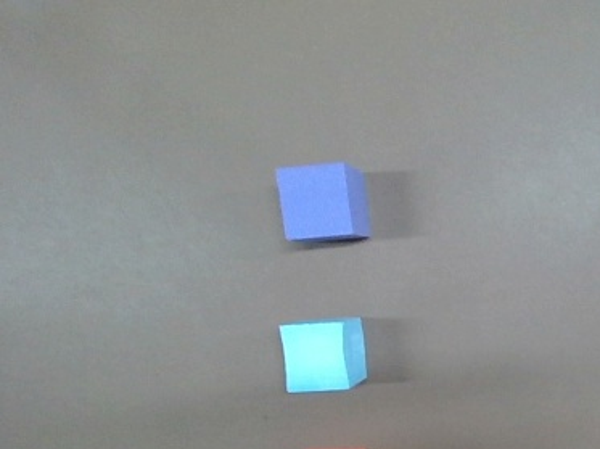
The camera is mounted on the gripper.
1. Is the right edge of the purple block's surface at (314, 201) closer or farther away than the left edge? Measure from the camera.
Closer
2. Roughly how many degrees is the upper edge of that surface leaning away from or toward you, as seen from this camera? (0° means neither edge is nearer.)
Away by 3°
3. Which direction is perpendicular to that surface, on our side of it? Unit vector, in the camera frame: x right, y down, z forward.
[-0.33, -0.01, -0.95]
